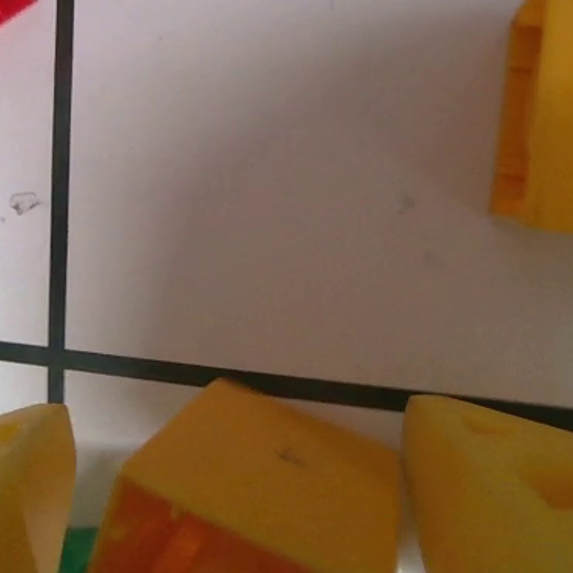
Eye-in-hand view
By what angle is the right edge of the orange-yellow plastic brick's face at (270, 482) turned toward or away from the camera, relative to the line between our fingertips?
15 deg away
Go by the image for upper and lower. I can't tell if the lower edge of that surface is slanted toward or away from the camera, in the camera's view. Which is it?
toward
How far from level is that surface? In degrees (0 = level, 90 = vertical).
89 deg
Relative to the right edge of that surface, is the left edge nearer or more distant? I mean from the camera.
nearer
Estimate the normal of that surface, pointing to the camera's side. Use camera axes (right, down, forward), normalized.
[0.26, -0.95, -0.20]
